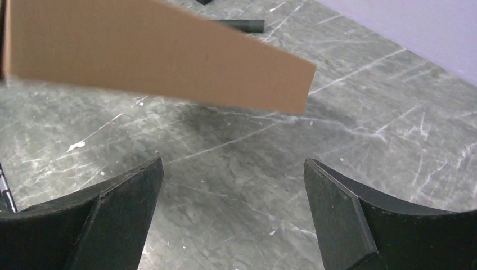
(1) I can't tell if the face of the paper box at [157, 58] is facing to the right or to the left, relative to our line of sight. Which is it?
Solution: right
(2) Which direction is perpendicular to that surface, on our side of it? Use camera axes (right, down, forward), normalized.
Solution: x=0.67, y=0.31, z=-0.67
